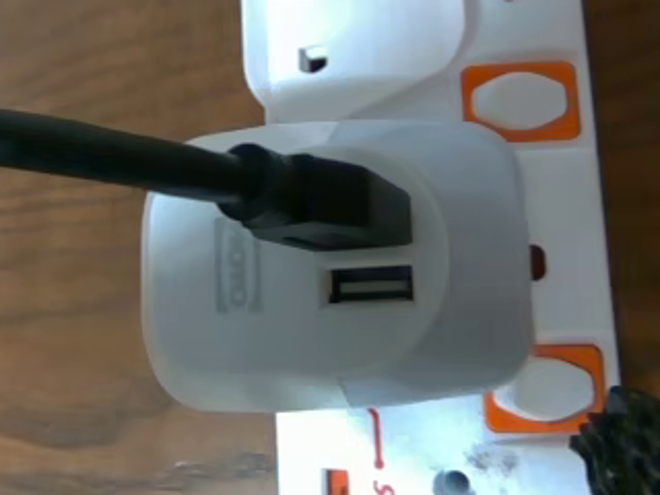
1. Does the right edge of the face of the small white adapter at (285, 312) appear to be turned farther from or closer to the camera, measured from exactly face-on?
Closer to the camera
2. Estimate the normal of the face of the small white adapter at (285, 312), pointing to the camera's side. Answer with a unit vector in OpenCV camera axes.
[-0.33, -0.07, -0.94]
